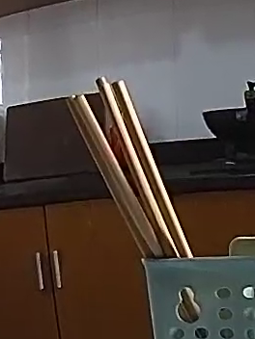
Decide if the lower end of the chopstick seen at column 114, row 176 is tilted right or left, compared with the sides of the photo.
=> Right
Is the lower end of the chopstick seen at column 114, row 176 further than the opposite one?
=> Yes
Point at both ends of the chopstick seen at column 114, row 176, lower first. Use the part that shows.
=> column 156, row 259 and column 73, row 94
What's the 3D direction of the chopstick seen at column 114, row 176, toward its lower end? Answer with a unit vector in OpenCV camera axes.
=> [0.42, 0.83, 0.37]
